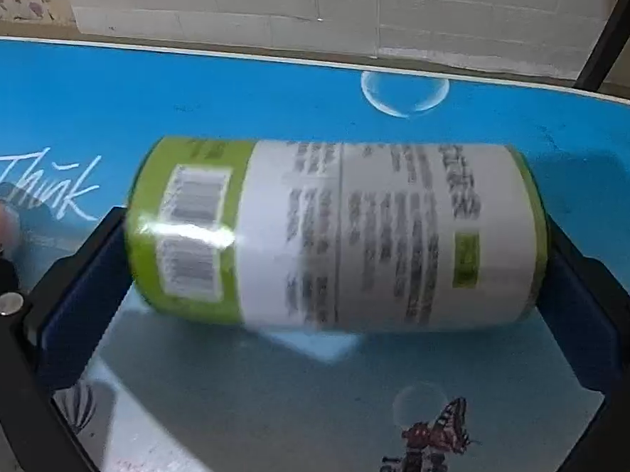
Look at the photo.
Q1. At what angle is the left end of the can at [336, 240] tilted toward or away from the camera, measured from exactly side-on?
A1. away by 1°

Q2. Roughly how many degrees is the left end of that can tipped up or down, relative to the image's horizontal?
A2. up by 6°

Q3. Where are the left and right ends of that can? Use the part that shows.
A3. [127, 206] and [547, 248]

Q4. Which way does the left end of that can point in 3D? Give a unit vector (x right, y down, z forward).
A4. [-0.99, -0.11, 0.07]

